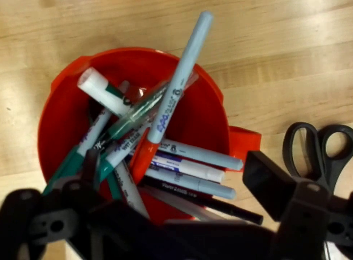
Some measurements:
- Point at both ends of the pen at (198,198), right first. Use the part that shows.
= (262,221) and (142,178)
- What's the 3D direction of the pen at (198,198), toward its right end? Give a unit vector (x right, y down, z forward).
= (0.86, 0.17, -0.48)
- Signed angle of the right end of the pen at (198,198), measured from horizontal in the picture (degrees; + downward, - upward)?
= 20
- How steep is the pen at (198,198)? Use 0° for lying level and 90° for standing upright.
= 40 degrees
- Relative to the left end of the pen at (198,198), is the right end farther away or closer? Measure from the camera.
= closer
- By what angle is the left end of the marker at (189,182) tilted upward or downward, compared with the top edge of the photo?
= 16 degrees upward
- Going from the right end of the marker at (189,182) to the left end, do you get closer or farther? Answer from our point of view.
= farther
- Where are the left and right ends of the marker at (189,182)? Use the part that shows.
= (146,170) and (235,195)
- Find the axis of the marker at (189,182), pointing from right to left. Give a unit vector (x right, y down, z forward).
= (-0.89, -0.15, 0.42)
